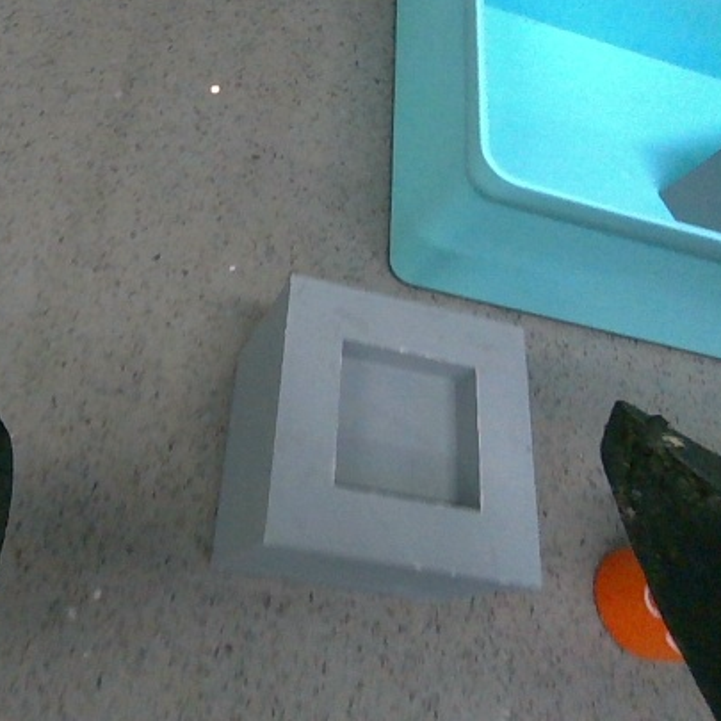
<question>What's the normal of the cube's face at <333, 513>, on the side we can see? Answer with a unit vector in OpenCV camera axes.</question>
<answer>x=0.39, y=-0.36, z=-0.84</answer>
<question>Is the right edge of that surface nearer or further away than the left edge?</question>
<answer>further away</answer>
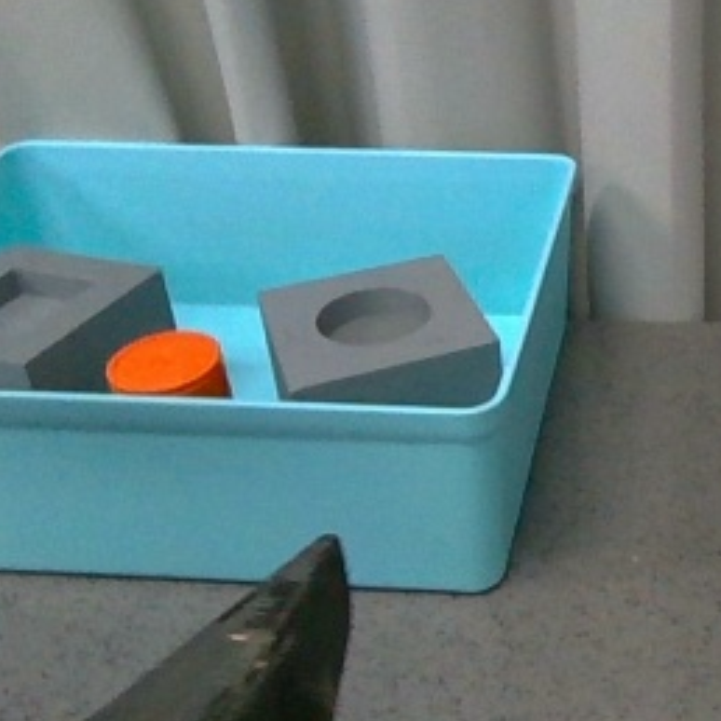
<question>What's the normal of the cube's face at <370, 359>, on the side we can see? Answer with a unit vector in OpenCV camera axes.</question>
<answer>x=-0.15, y=-0.84, z=-0.52</answer>
